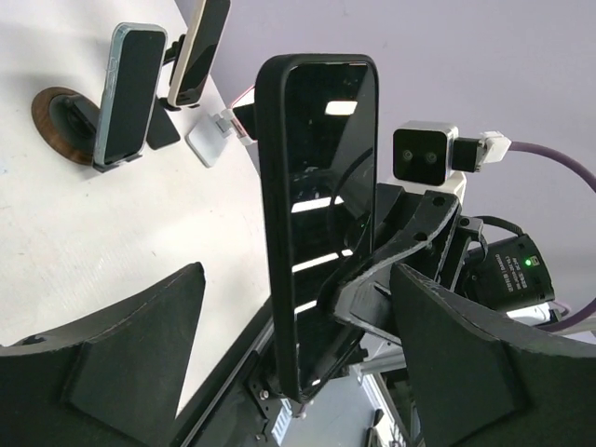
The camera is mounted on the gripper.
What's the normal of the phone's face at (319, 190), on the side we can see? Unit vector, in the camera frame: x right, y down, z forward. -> (0.76, 0.23, -0.61)
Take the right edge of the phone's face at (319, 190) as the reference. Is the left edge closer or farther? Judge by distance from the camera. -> closer
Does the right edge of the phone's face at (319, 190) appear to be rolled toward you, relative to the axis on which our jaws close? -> no
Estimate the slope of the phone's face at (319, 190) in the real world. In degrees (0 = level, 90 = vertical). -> 36°
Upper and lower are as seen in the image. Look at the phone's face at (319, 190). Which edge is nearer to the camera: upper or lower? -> the upper edge
